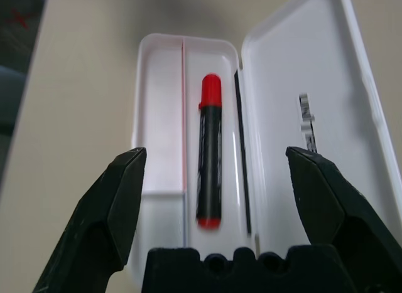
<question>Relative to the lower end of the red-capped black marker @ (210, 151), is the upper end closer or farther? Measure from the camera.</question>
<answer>farther</answer>
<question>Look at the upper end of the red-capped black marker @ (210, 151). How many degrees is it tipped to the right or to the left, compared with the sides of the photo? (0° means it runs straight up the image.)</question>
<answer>right by 1°</answer>
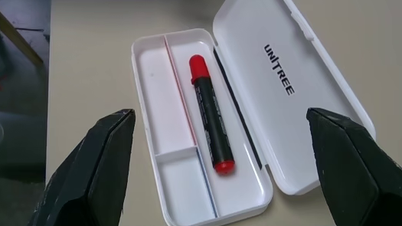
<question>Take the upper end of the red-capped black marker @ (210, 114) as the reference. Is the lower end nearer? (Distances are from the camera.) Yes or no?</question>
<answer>yes</answer>
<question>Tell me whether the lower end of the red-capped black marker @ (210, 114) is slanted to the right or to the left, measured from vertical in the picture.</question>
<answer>right</answer>
